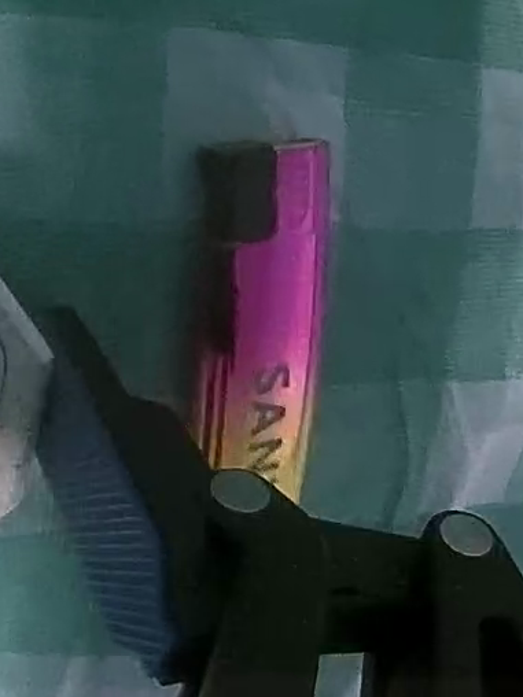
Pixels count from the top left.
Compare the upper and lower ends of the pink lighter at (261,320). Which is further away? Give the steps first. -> Ends: lower (240,497); upper (268,142)
Axis, upper to lower (right, down, forward): x=-0.06, y=0.94, z=0.34
Result: The lower end.
